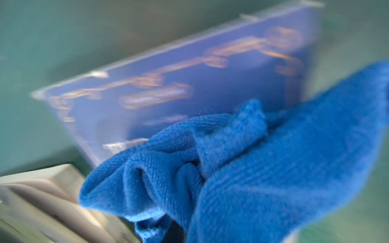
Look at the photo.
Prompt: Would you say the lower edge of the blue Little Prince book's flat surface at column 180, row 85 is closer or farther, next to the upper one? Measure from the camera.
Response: farther

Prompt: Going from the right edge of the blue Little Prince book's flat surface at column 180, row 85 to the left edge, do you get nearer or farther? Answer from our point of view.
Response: farther

